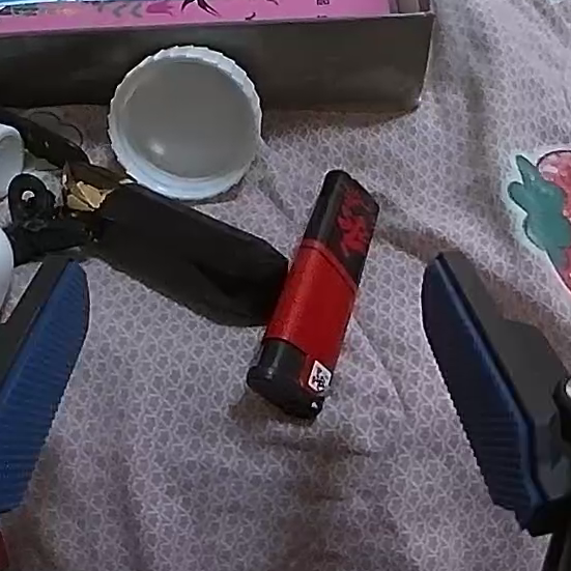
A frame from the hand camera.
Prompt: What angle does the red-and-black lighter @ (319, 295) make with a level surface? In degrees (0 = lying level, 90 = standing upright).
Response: 8 deg.

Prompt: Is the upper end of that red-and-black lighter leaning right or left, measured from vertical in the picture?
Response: Right.

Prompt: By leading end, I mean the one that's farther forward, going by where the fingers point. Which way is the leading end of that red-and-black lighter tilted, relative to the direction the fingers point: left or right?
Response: Right.

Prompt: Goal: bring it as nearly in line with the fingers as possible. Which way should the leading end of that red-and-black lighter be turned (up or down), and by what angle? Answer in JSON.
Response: {"turn": "down", "degrees": 25}

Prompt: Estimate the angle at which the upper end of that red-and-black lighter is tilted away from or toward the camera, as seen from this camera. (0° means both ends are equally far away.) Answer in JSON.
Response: {"direction": "away", "degrees": 34}

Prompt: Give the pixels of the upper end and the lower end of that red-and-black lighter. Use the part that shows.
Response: (354, 174) and (280, 414)

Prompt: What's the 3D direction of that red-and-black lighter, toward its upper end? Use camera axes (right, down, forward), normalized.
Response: x=0.28, y=-0.79, z=0.54

